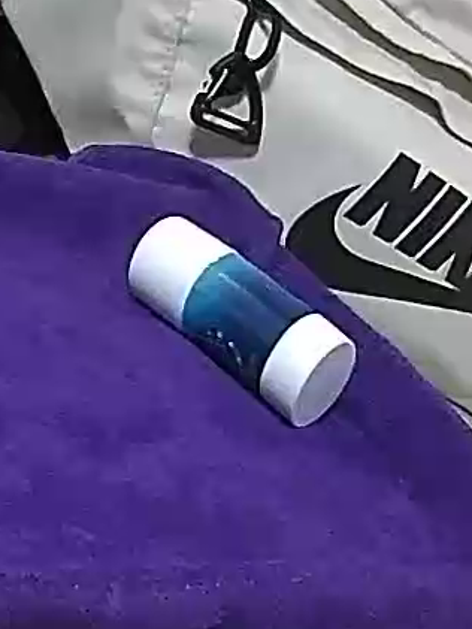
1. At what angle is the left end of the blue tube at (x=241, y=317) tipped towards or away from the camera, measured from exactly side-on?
Away from the camera by 24 degrees
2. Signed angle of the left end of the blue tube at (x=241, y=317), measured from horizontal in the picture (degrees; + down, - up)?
-39
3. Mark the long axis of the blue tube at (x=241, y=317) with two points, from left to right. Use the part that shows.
(x=138, y=239) and (x=337, y=401)
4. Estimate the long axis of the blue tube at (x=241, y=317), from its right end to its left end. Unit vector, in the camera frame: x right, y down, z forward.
(-0.73, -0.55, 0.41)
